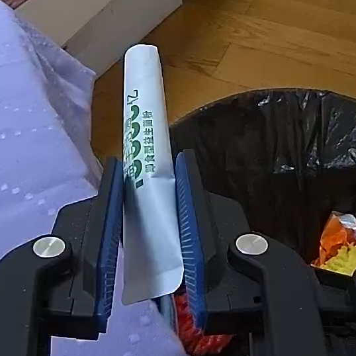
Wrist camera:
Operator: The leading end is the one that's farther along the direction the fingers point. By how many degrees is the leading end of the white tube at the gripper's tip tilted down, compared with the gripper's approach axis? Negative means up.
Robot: -31
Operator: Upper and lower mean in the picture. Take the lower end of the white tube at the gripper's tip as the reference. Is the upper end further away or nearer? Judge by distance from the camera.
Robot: further away
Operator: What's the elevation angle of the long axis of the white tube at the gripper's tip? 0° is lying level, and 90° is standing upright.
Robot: 6 degrees
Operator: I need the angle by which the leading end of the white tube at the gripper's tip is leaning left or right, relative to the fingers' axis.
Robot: 2 degrees left
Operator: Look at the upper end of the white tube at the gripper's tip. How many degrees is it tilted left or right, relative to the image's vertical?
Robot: 2 degrees left
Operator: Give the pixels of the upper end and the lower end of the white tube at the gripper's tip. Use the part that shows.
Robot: (x=144, y=45) and (x=155, y=303)
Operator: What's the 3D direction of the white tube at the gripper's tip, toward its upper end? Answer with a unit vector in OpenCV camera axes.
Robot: [-0.08, -0.88, 0.47]
